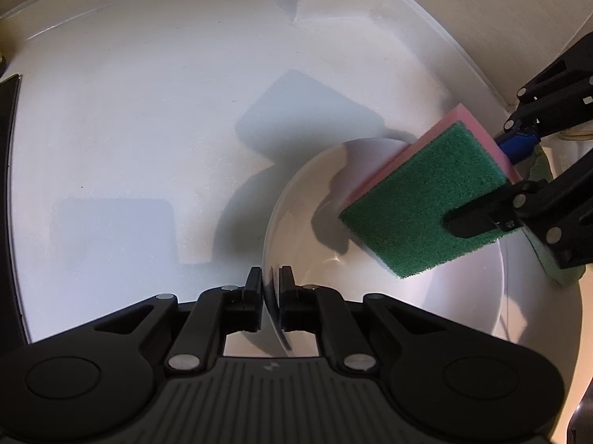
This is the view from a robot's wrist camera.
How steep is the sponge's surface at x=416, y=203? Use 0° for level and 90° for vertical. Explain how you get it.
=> Normal (right, down, forward): [-0.55, 0.54, -0.63]
Up: [0.21, -0.28, -0.94]
Result: 71°
